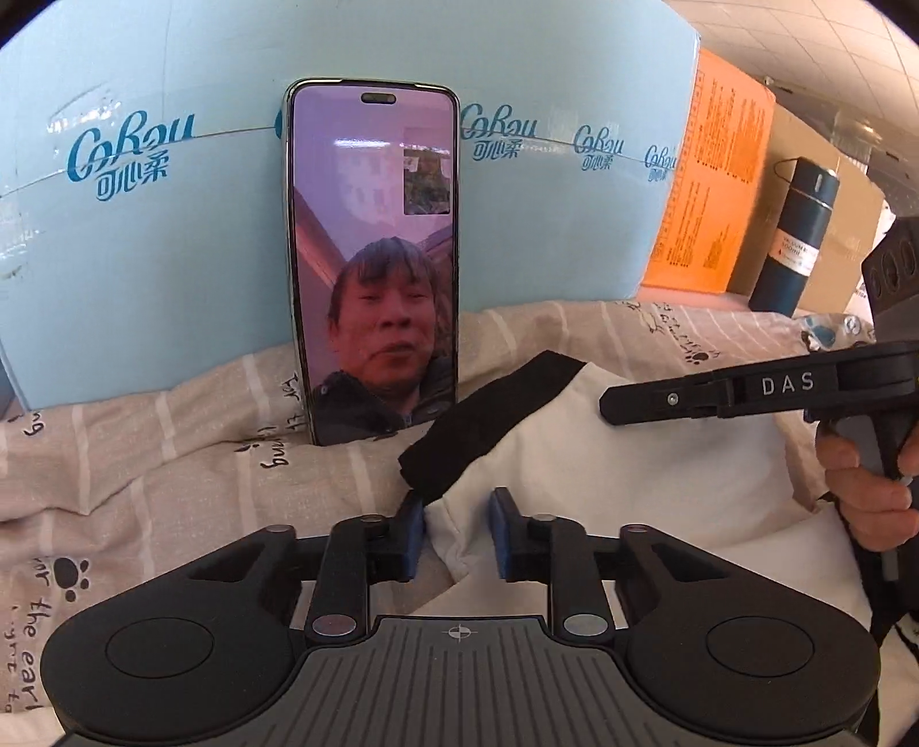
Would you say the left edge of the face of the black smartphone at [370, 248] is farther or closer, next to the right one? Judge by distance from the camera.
Closer
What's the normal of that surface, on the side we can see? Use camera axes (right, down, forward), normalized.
x=0.49, y=0.31, z=-0.81
